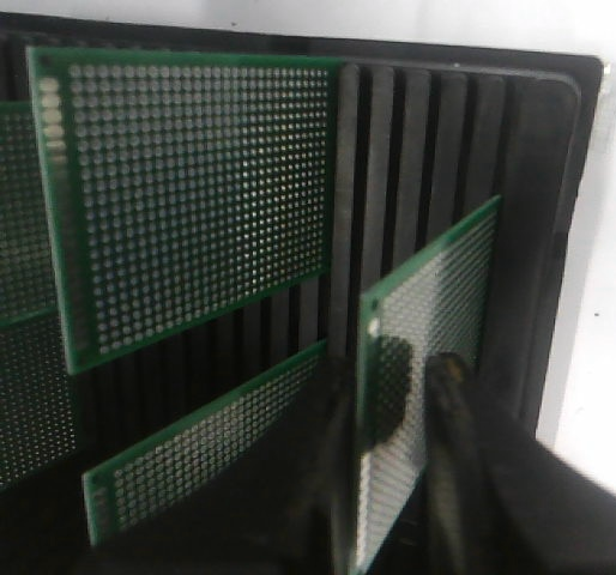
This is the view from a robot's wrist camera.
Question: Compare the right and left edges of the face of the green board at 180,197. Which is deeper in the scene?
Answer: right

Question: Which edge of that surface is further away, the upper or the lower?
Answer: lower

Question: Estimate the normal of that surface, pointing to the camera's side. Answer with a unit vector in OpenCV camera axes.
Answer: [0.75, 0.26, -0.61]

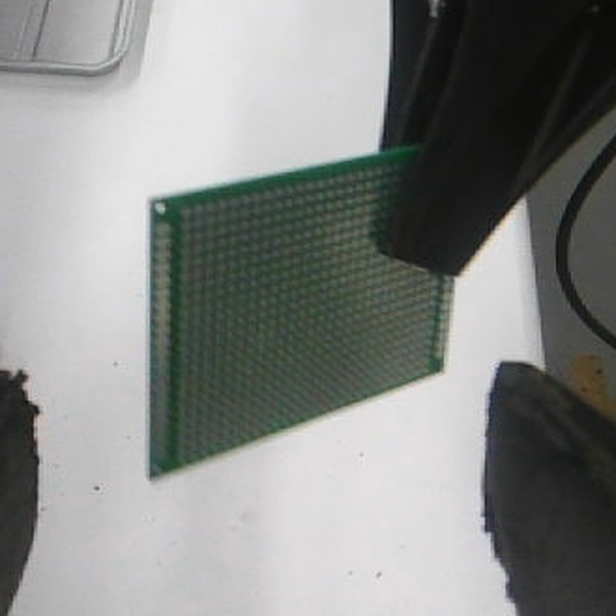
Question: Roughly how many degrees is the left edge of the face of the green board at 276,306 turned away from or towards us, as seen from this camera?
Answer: towards by 37 degrees

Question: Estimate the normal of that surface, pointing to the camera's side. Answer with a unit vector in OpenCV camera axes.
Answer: [0.60, 0.33, -0.73]

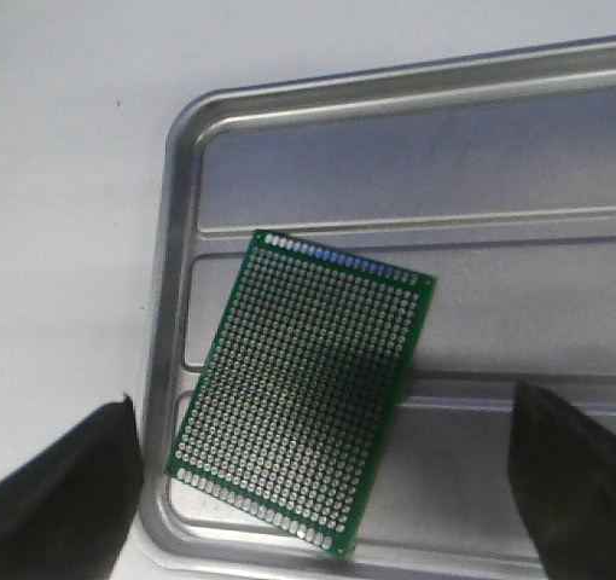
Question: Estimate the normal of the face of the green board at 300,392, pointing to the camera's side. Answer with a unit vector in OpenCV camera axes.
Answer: [-0.31, -0.22, -0.92]

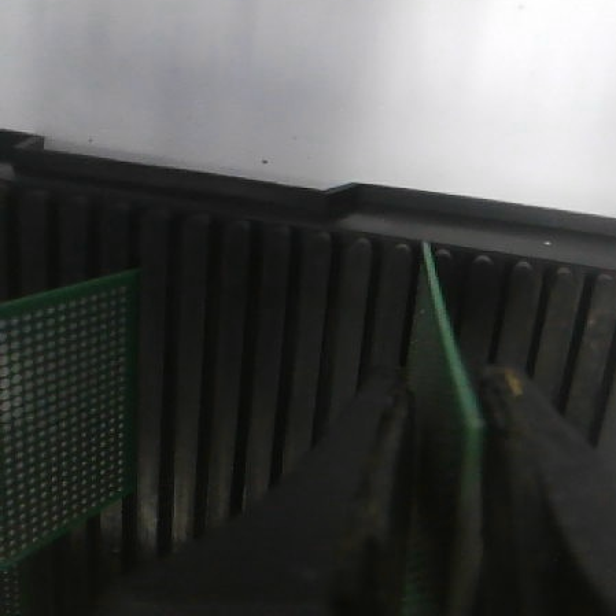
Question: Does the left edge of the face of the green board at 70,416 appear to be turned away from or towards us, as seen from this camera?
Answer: towards

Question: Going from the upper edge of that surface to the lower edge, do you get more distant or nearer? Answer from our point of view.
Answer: more distant

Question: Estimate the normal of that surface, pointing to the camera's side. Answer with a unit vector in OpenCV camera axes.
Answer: [0.79, 0.28, -0.54]

